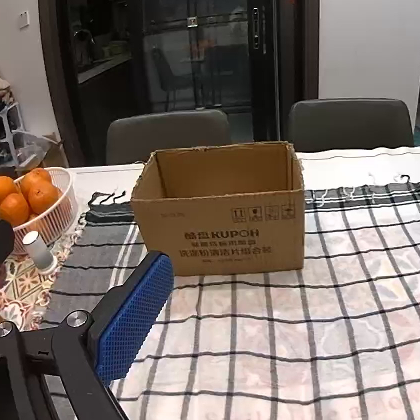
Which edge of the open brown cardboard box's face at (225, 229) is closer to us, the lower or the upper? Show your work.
Normal (right, down, forward): x=-0.09, y=0.61, z=-0.79
Result: upper
